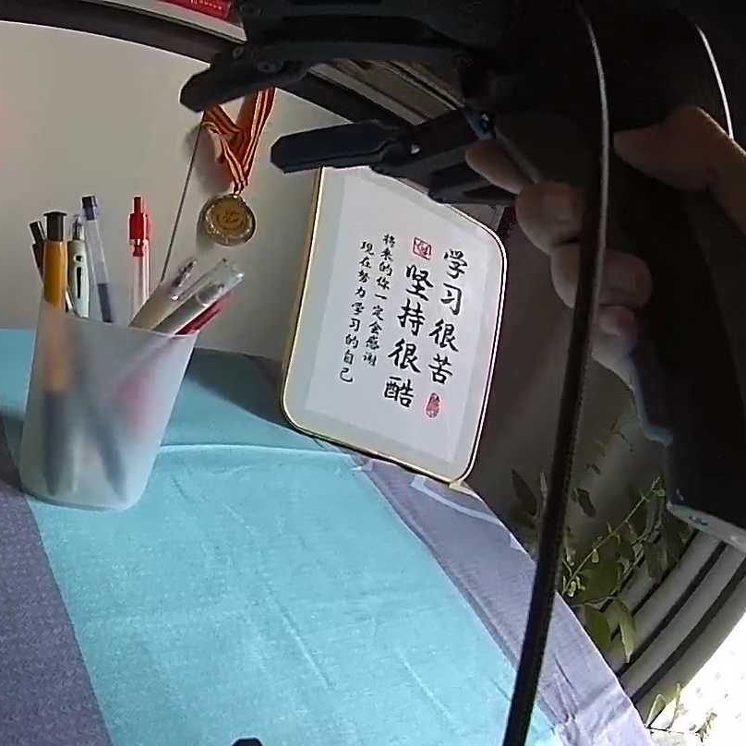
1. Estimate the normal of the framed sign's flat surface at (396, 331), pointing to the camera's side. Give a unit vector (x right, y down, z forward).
x=0.49, y=-0.02, z=-0.87
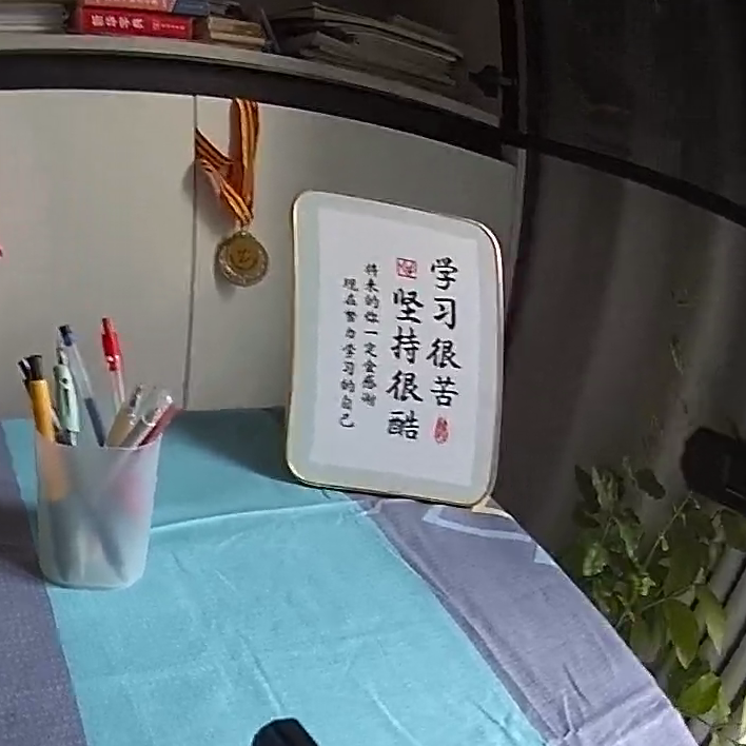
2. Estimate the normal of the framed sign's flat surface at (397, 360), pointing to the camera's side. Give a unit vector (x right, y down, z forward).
x=0.33, y=-0.09, z=-0.94
